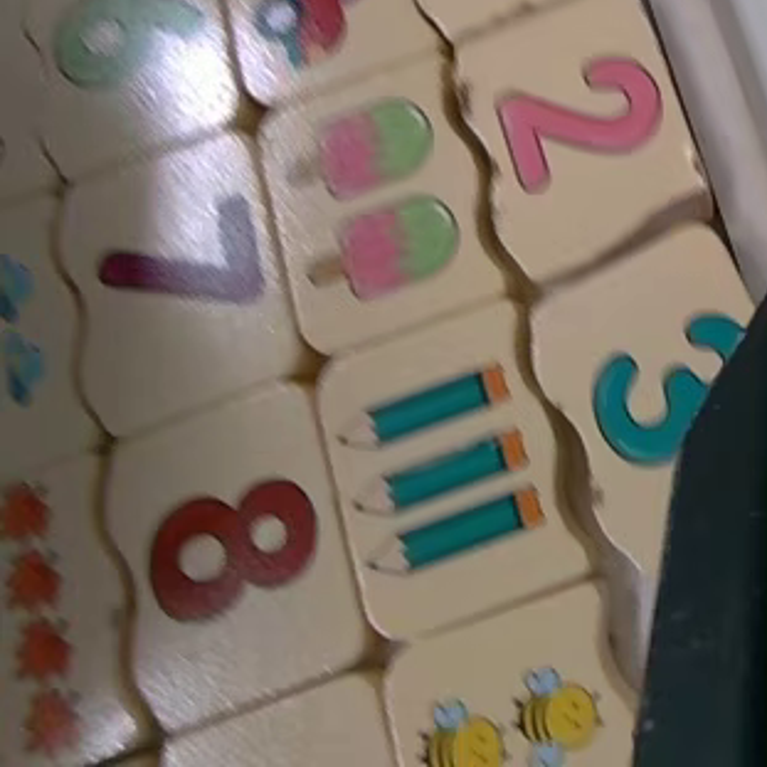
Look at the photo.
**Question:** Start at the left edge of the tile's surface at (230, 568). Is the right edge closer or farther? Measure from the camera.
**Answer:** Closer

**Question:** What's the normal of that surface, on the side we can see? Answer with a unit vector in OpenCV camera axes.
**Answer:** [-0.42, -0.03, -0.91]

